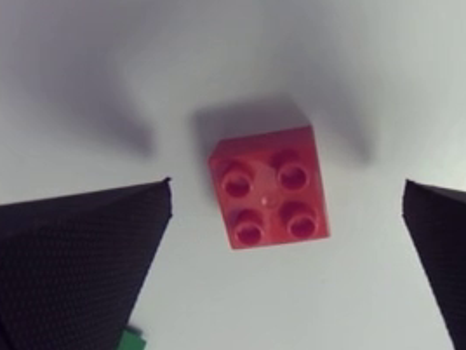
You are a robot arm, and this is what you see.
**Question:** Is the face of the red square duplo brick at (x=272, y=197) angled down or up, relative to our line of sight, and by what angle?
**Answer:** down by 23 deg

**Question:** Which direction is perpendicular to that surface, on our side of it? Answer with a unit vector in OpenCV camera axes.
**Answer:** x=-0.17, y=0.33, z=-0.93

